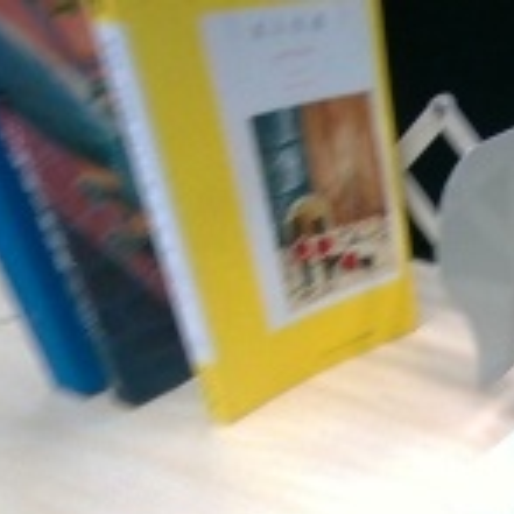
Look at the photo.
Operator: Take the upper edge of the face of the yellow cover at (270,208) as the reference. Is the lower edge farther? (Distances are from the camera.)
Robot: yes
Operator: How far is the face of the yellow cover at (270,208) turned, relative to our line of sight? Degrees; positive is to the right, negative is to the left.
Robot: 36
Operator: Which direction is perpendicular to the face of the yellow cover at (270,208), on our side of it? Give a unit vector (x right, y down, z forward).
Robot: [0.56, 0.23, -0.79]
